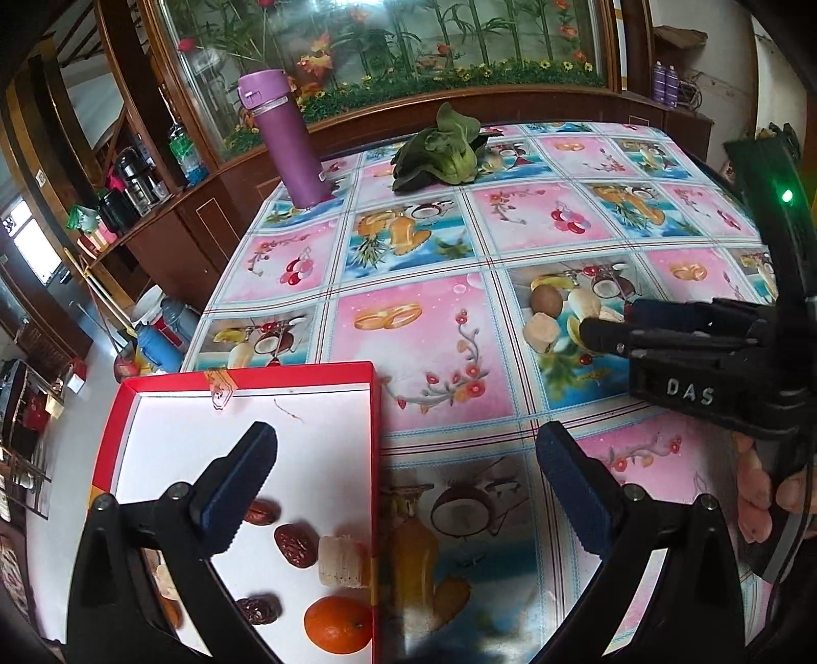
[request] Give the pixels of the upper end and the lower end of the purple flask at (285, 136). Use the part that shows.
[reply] (258, 68) and (315, 206)
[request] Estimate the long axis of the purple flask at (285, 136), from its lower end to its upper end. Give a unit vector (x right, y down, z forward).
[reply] x=-0.20, y=-0.60, z=-0.77
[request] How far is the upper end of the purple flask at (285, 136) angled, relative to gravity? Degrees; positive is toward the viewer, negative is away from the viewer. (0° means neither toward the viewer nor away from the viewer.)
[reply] 1
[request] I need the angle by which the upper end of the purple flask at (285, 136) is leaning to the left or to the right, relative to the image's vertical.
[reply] to the left by 22°
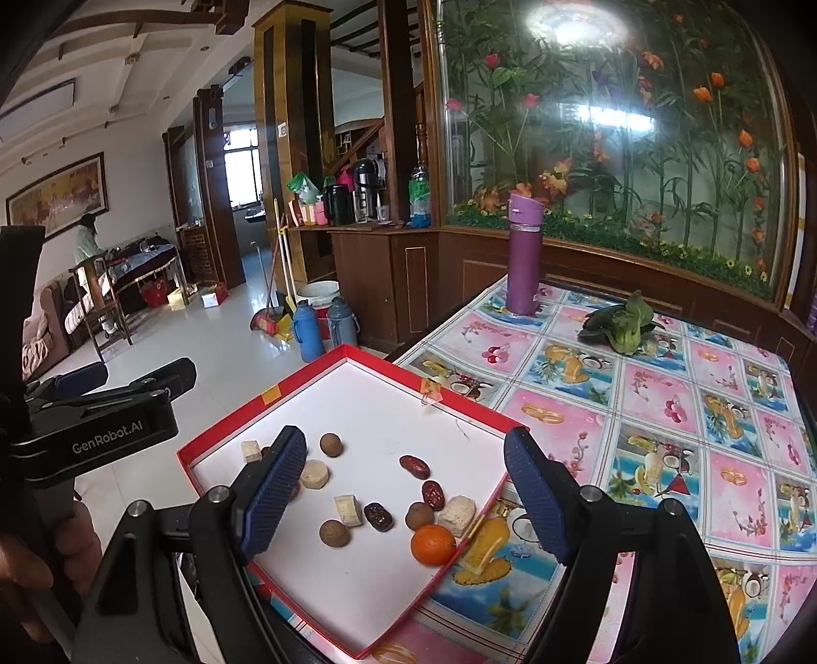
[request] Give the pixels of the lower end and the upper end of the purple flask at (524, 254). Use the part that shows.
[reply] (520, 315) and (525, 193)
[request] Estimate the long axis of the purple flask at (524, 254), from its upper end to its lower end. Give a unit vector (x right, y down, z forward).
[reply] x=0.08, y=0.87, z=0.48
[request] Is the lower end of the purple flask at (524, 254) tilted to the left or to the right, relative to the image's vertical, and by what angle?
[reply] to the left by 2°
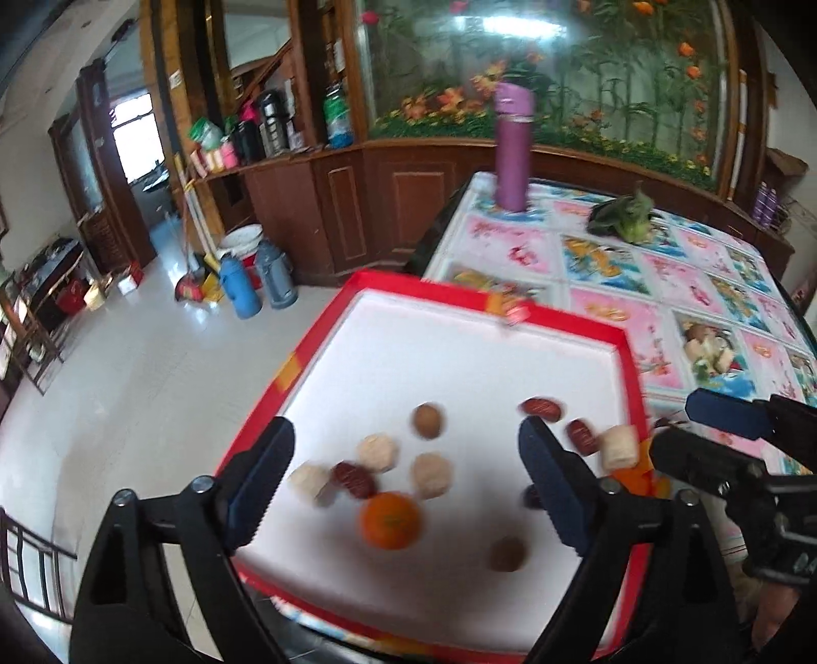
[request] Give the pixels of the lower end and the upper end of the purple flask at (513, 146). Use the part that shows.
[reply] (511, 211) and (512, 82)
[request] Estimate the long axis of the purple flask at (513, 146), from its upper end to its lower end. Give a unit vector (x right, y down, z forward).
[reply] x=0.11, y=0.71, z=0.70
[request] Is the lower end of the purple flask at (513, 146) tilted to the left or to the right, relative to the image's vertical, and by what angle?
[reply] 0°
